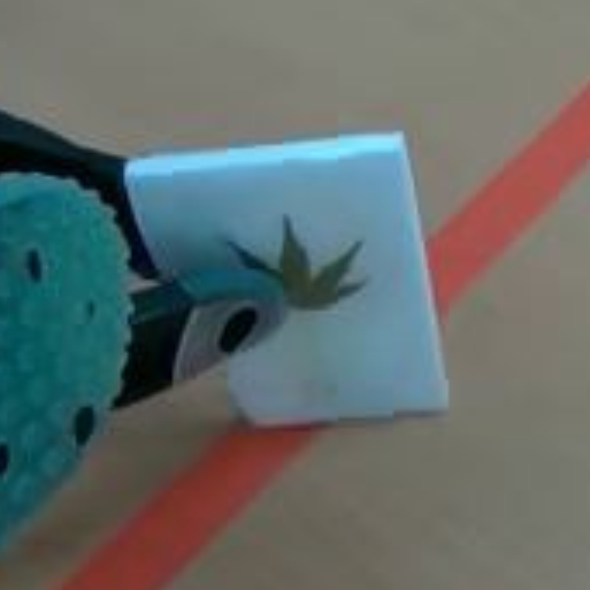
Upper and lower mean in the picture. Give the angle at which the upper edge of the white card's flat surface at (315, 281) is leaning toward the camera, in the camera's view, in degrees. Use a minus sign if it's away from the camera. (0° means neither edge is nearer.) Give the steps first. Normal (right, down, forward): [-0.09, 0.69, -0.71]
Result: 44
